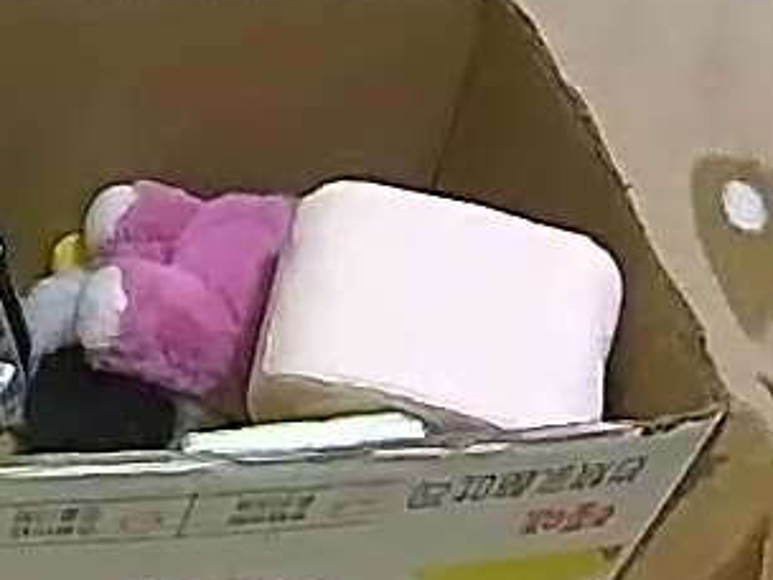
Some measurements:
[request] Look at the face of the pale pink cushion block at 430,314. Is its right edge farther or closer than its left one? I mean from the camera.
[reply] farther
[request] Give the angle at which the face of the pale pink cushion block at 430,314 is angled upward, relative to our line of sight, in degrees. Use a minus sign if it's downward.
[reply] 27
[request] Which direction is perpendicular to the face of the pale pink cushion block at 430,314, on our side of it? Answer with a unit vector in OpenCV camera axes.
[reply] [0.10, -0.46, -0.88]
